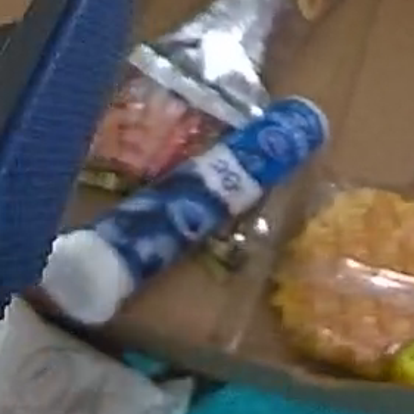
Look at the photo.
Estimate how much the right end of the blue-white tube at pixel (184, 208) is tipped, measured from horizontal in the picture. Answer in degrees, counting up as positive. 35
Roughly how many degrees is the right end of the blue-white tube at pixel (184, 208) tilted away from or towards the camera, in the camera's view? 41° away
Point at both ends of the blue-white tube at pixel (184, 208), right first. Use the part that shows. (319, 110) and (46, 299)
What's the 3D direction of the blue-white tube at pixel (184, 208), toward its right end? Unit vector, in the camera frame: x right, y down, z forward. [0.60, -0.47, 0.65]
